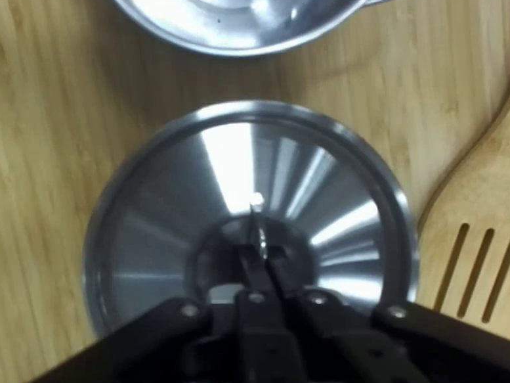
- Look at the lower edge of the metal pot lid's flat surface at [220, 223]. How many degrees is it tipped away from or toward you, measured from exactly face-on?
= away from me by 6 degrees
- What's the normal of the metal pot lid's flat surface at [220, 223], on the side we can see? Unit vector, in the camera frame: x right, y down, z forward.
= x=0.14, y=0.03, z=-0.99
